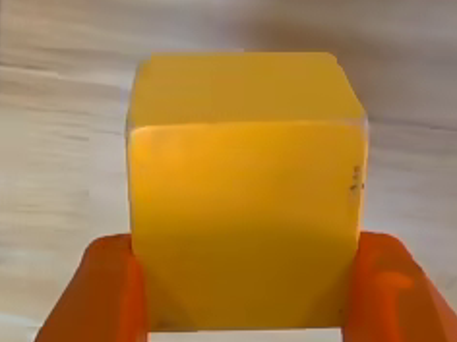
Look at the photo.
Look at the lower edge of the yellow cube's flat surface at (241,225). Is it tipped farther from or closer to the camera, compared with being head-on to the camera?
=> farther
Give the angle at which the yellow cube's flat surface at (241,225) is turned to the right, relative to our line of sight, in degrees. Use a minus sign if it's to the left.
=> 2
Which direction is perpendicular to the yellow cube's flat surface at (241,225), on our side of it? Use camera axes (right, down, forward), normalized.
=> (0.02, 0.44, -0.90)
